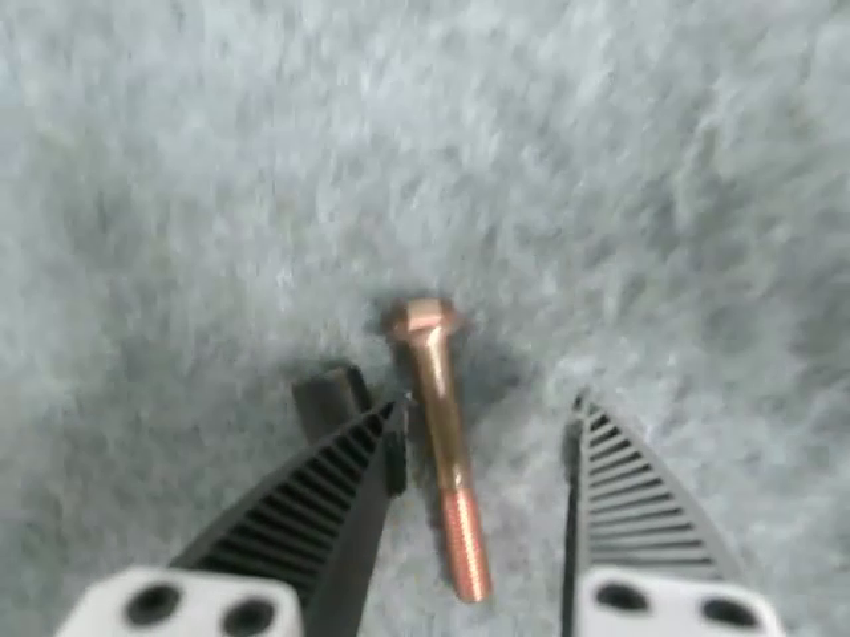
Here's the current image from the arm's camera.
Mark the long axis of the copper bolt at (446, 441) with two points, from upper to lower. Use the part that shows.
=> (419, 298) and (477, 602)
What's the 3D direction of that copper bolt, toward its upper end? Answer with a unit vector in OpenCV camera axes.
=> (-0.19, -0.98, -0.02)
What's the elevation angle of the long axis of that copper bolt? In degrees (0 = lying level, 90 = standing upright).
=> 7 deg
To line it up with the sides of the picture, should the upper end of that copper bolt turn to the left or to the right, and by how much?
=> Turn it right by 11 deg
